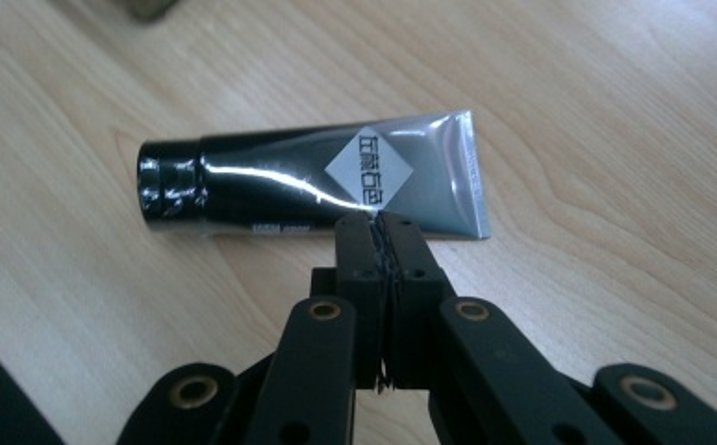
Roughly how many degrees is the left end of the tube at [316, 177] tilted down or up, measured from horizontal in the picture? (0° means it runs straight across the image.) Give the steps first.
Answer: Ends: left [138, 187]; right [488, 168]
Result: down by 3 degrees
